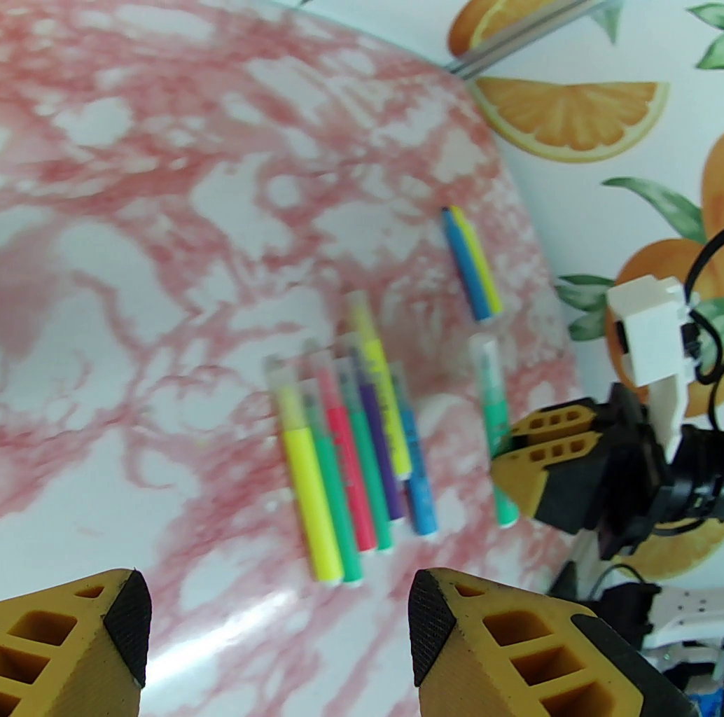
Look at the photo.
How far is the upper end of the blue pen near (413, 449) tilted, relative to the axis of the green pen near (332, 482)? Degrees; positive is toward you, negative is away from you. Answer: -1
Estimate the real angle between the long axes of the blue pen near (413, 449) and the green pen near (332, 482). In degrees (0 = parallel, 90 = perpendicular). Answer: 3°
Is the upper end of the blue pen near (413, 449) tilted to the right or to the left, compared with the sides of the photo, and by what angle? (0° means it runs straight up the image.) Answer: 10° left
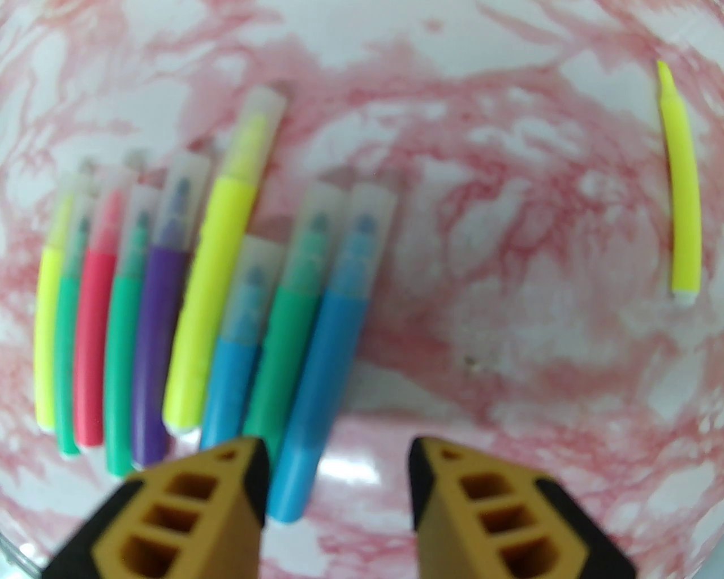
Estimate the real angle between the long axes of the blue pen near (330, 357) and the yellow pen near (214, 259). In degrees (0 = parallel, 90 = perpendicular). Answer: 2°
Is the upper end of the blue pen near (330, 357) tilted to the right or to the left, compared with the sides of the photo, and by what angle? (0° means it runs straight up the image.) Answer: 17° right
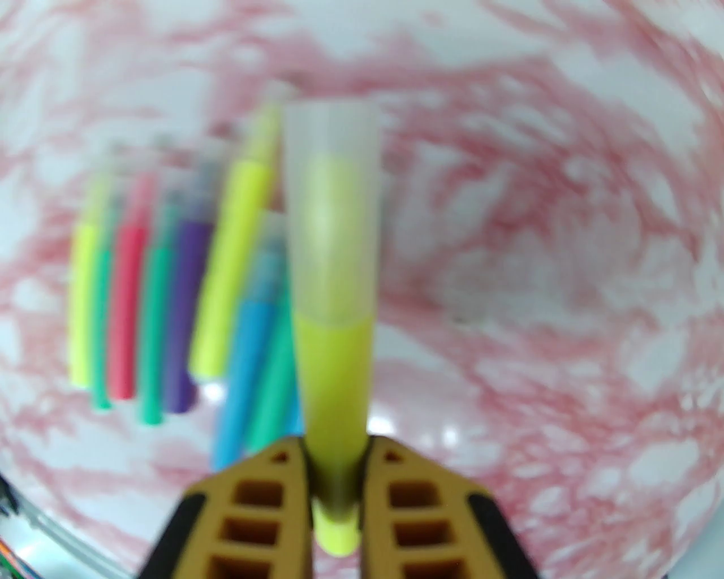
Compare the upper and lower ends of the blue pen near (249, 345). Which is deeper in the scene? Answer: lower
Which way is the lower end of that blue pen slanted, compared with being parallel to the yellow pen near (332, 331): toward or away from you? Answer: toward
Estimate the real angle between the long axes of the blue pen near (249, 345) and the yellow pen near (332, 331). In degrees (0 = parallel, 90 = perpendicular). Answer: 21°
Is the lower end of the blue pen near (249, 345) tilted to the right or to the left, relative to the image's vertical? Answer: left
